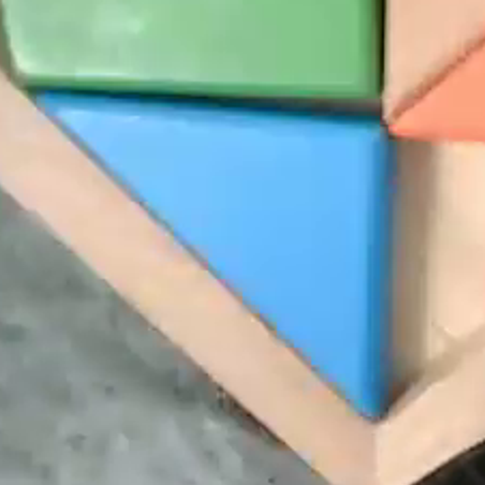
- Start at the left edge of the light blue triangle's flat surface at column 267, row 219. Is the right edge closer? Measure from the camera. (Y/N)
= Y
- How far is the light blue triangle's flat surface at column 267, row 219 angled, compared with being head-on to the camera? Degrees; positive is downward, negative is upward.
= 19
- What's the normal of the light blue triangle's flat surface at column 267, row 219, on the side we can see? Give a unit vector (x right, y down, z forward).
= (-0.33, 0.34, -0.88)
